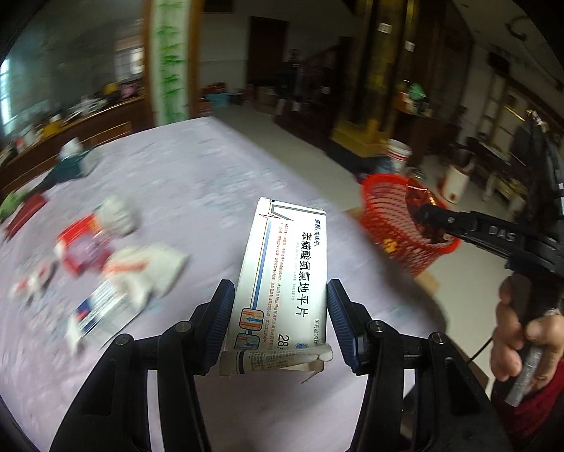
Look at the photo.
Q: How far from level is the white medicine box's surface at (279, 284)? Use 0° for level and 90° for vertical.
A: 8°.
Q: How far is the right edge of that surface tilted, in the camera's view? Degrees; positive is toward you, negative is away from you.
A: -7
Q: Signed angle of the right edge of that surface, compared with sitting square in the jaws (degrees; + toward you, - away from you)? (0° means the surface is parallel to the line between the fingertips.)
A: -6
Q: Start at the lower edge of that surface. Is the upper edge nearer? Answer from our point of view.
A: No.
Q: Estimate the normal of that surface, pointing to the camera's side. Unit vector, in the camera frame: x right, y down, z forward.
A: (0.13, -0.62, -0.77)
